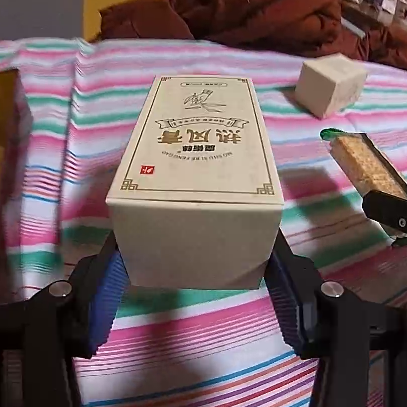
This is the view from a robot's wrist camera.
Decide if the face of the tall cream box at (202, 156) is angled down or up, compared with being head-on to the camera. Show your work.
Normal (right, down, forward): x=0.02, y=-0.70, z=-0.72
Result: Up
